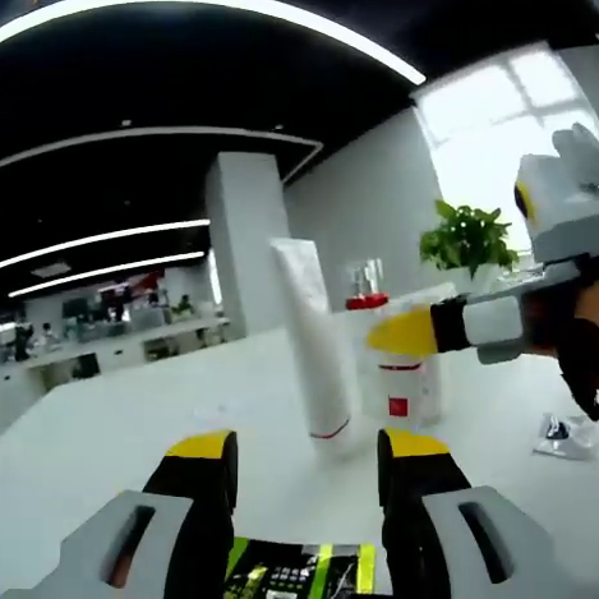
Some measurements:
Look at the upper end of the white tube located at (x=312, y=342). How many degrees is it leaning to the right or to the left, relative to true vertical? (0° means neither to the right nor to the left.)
0°
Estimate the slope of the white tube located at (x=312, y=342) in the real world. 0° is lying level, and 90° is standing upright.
90°
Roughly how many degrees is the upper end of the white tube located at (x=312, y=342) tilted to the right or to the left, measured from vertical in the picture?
11° to the left
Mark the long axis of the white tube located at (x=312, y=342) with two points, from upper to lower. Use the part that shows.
(x=292, y=235) and (x=333, y=450)
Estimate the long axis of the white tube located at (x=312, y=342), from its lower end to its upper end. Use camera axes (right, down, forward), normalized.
(-0.19, -0.98, -0.04)
